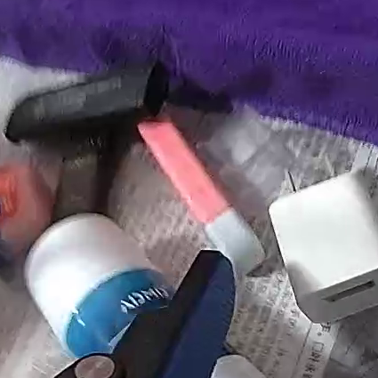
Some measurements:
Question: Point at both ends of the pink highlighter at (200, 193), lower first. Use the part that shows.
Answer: (255, 268) and (148, 116)

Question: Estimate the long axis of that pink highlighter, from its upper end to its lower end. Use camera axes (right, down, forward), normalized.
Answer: (0.46, 0.66, -0.59)

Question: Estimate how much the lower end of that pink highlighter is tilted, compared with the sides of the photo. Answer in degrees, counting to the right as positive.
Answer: 35

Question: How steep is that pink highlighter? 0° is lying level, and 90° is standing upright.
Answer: 1°

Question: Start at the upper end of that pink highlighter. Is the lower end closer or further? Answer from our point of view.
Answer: Closer

